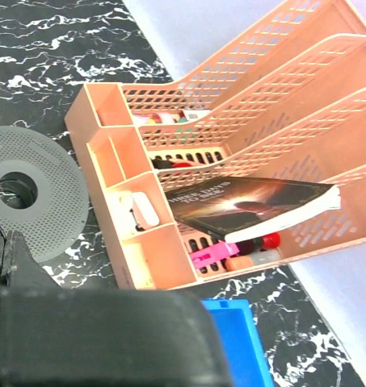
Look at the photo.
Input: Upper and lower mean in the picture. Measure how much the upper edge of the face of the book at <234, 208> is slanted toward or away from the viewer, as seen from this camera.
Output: 69° away.
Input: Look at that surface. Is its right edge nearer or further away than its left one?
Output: Nearer.
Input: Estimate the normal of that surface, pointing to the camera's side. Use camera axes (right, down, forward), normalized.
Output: [-0.20, -0.93, -0.29]
